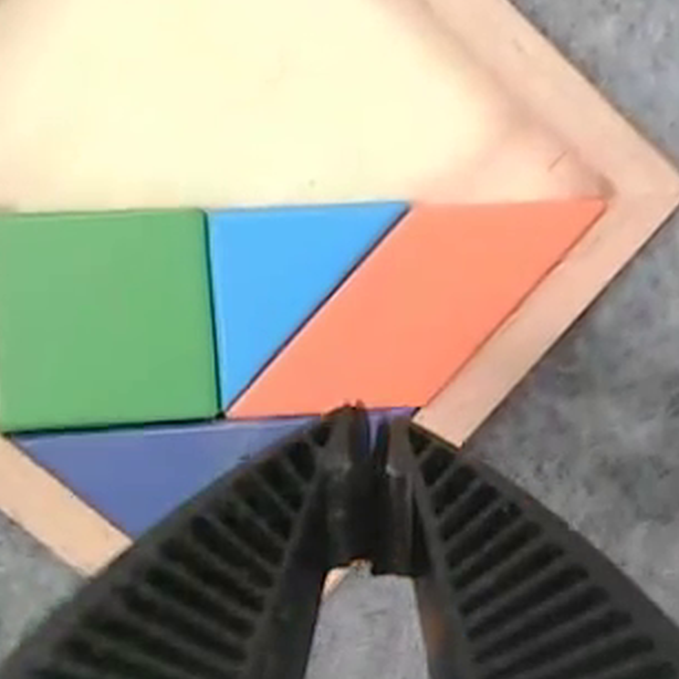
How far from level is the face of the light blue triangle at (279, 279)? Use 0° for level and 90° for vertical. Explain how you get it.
Normal (right, down, forward): (0.05, 0.10, -0.99)
Up: (0.04, 0.12, -0.99)
Result: 1°.

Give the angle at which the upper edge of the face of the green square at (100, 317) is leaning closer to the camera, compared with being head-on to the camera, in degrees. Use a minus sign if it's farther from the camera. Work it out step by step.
Normal (right, down, forward): (0.05, 0.11, -0.99)
Result: 5

